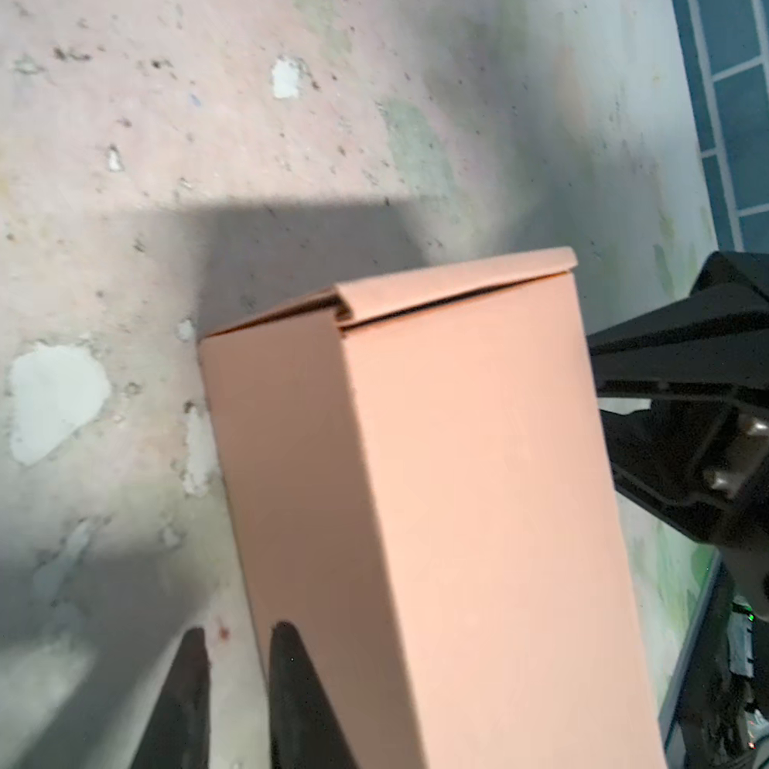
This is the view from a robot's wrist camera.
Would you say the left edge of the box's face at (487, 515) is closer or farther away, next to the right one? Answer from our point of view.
closer
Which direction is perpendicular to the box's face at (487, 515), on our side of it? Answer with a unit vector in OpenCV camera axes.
[0.79, -0.04, -0.61]
